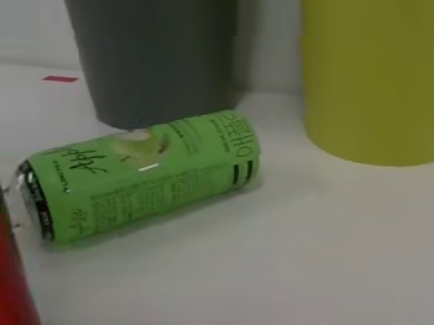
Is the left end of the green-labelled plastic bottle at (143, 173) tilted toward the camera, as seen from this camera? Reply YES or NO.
YES
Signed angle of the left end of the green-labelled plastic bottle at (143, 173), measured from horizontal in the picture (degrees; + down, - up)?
16
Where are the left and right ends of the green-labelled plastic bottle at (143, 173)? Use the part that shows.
(15, 210) and (257, 141)
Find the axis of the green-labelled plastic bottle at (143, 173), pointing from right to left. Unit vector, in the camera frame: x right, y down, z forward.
(-0.86, 0.26, -0.44)
